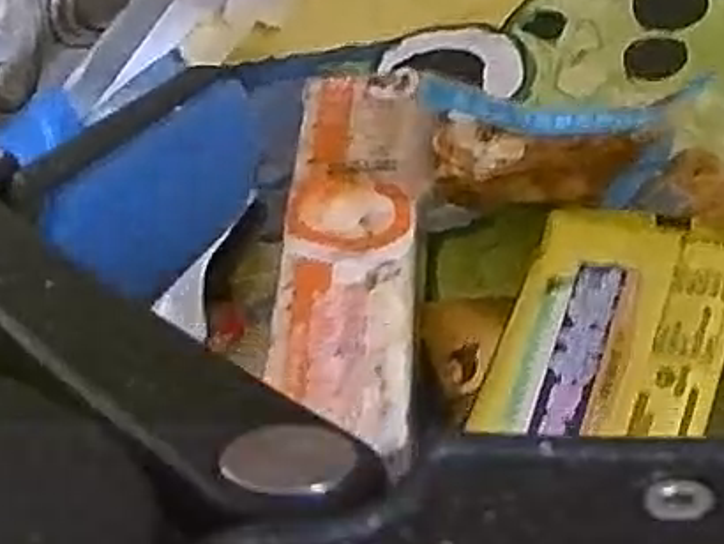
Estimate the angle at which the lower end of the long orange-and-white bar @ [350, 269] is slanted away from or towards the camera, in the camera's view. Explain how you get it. Ends: lower [338, 458]; upper [366, 78]
Axis, upper to lower (right, down, forward): [-0.07, 0.80, -0.59]
Result: Towards the camera by 37°.
